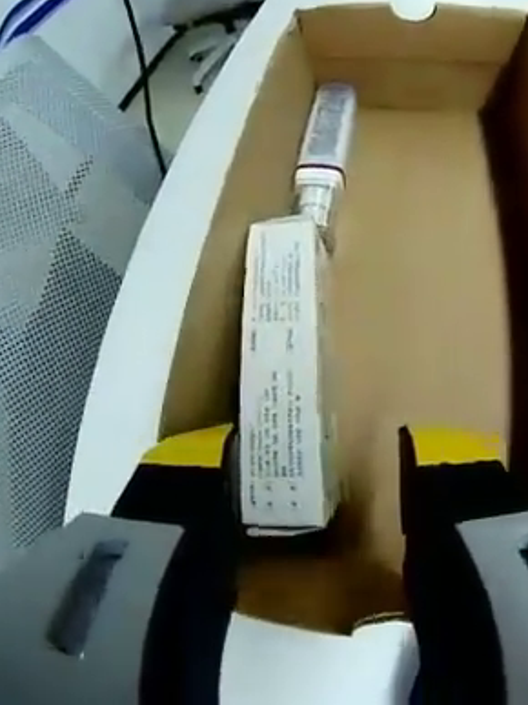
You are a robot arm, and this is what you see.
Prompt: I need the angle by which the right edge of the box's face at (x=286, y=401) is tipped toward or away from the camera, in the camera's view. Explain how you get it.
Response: Normal (right, down, forward): x=-0.23, y=-0.38, z=-0.90
Result: Toward the camera by 11 degrees.

